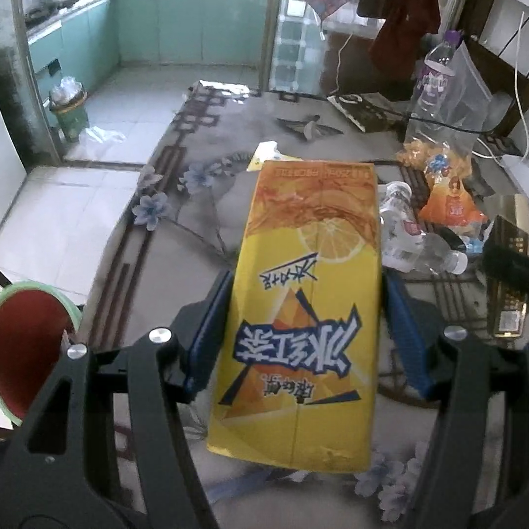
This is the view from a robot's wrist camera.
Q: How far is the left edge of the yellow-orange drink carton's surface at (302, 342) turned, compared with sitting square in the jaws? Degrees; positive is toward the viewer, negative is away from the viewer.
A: -3
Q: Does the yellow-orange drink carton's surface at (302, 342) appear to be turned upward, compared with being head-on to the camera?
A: Yep
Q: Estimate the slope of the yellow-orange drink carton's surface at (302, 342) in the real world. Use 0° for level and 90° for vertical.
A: 13°
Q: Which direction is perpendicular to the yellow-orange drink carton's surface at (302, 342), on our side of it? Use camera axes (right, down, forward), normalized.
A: [-0.16, -0.44, -0.88]
